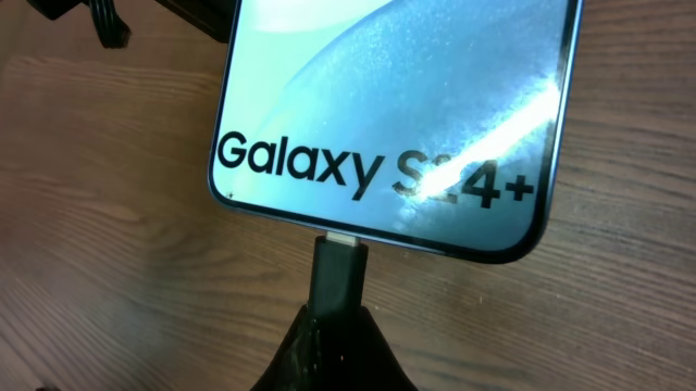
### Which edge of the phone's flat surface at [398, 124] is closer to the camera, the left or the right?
right

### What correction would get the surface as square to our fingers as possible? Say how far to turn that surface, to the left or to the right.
turn it right by 18 degrees

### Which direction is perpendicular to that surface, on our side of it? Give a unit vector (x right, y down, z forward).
x=-0.28, y=-0.05, z=-0.96

